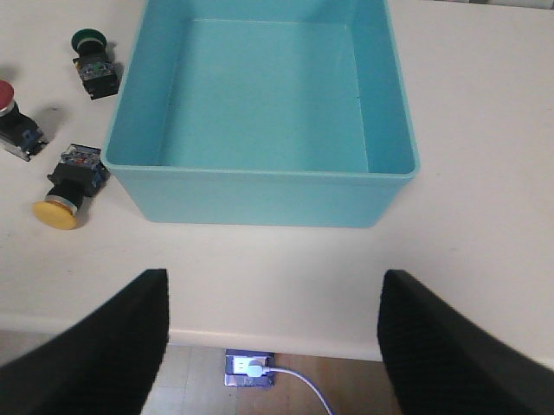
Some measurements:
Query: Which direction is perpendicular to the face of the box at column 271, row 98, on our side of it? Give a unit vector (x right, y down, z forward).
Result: [0.05, -0.48, -0.87]
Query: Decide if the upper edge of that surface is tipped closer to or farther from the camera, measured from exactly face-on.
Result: farther
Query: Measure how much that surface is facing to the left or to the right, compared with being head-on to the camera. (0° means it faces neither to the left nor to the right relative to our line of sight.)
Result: 3 degrees right
